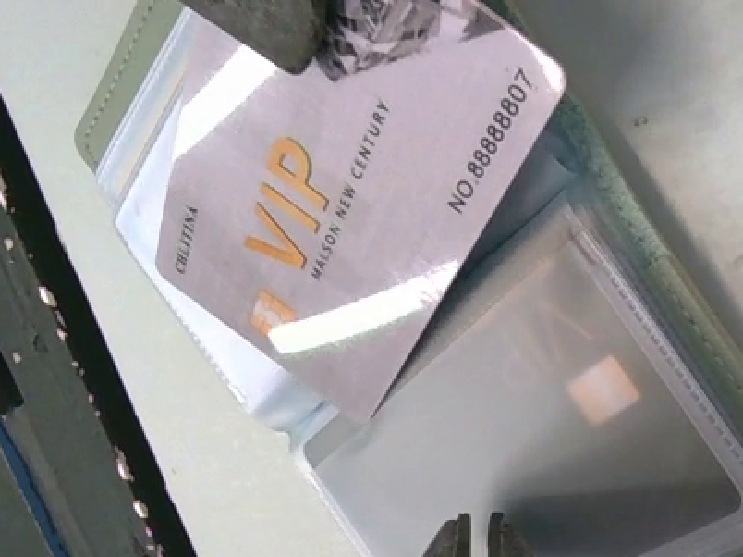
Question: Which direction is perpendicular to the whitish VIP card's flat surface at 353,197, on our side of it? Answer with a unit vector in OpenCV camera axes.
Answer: [-0.53, 0.44, -0.73]

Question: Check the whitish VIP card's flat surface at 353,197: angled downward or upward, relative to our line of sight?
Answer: downward

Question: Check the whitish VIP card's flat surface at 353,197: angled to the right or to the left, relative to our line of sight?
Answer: to the left

